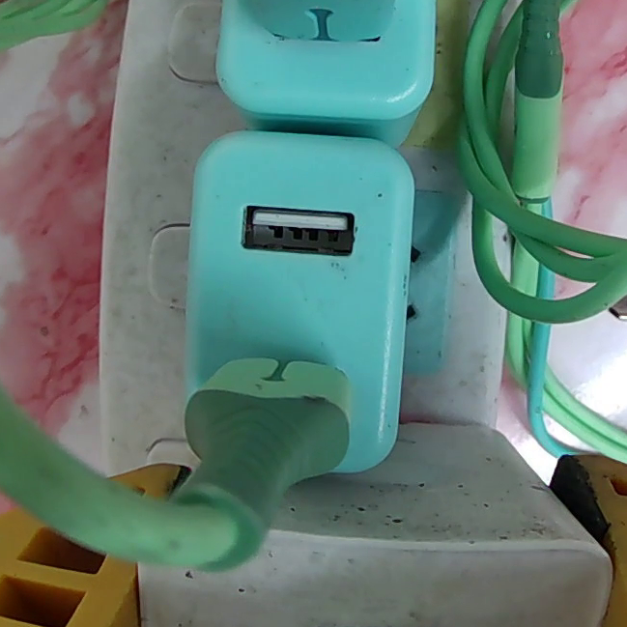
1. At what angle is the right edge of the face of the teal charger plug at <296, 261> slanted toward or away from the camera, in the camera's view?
toward the camera by 6 deg
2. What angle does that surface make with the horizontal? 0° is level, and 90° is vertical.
3 deg
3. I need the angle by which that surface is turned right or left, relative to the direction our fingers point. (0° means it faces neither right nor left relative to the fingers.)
left by 3 deg
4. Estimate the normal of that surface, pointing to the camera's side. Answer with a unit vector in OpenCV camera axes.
[-0.08, 0.12, -0.99]
